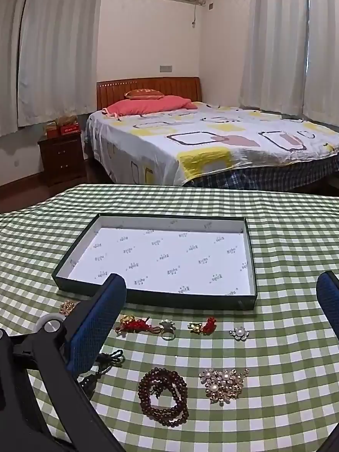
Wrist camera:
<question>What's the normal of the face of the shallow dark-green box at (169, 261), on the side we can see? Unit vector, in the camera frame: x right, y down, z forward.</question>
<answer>[-0.08, -0.84, -0.54]</answer>
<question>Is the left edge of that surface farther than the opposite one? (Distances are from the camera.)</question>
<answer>yep</answer>
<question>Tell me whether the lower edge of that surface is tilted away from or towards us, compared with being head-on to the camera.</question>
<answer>towards us</answer>
